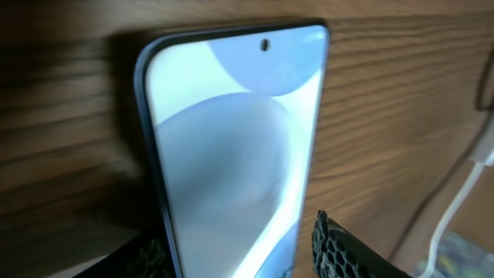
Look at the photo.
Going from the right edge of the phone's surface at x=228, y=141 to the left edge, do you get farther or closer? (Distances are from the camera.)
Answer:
closer
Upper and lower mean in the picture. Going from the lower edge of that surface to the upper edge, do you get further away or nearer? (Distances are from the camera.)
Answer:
nearer
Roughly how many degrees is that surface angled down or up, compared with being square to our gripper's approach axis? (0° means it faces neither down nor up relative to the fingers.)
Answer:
down by 1°
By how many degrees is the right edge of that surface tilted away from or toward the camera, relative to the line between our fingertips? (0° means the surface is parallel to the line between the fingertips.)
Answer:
away by 38°
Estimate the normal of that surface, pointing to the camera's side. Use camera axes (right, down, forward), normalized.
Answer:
[0.61, 0.37, -0.70]
